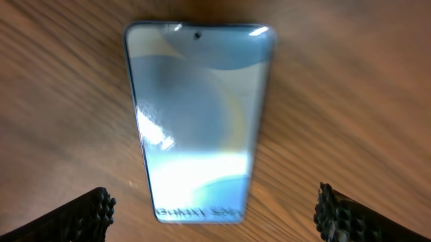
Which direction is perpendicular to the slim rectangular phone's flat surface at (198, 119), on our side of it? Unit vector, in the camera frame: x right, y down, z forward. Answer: x=0.02, y=0.51, z=-0.86
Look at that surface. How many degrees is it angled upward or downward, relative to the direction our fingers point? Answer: Downward by 5°
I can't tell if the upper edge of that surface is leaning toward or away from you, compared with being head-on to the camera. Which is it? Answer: Toward me
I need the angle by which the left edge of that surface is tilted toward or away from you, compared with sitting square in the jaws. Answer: Toward me by 2°
